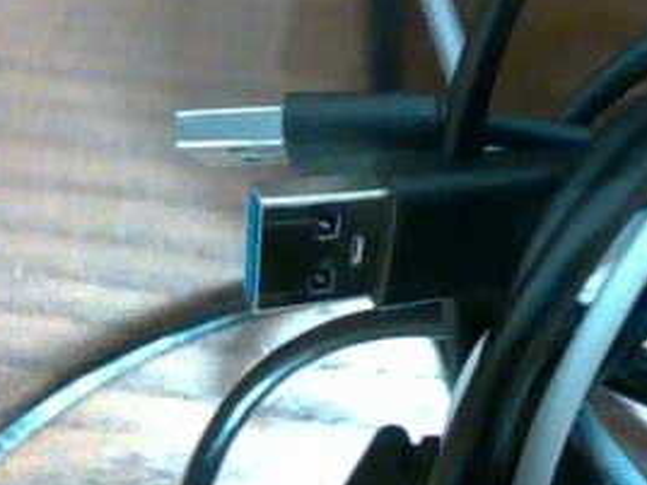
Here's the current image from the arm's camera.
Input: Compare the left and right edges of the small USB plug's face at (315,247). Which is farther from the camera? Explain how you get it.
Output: Normal (right, down, forward): (0.26, 0.48, -0.84)
Result: the right edge
